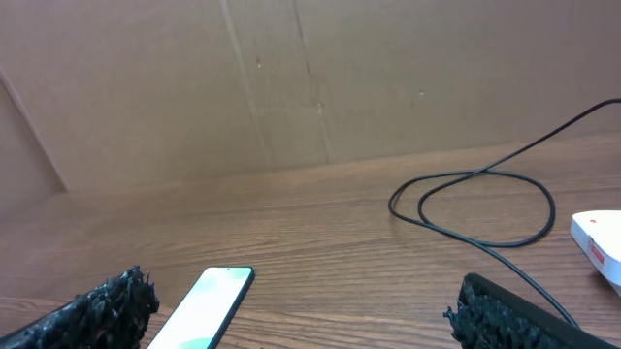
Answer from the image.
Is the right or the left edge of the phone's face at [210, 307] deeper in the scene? left
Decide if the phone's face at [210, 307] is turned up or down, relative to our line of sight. up
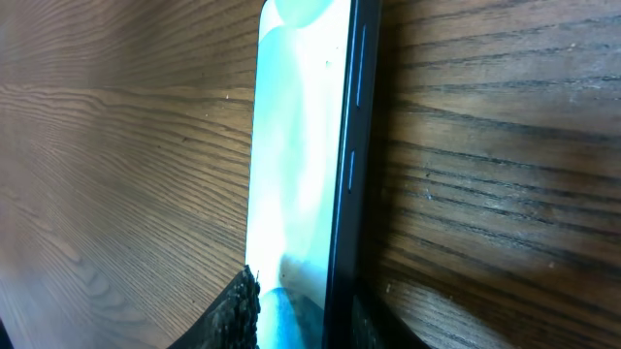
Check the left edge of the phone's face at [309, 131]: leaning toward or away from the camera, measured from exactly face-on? away
